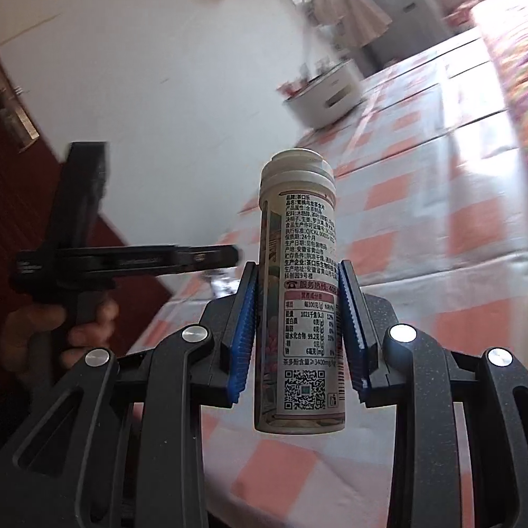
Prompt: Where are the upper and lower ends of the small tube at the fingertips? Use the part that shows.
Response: (295,149) and (302,433)

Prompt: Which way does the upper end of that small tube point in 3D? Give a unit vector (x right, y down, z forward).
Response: [0.03, -0.93, 0.37]

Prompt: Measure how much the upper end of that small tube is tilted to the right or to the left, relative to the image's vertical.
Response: To the left by 1°

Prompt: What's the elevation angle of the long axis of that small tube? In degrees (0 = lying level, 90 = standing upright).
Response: 27°

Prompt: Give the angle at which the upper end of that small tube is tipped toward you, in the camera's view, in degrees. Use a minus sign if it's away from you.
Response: -21

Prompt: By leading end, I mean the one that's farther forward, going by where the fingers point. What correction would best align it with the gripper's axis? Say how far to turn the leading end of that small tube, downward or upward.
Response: Turn it downward by 41°

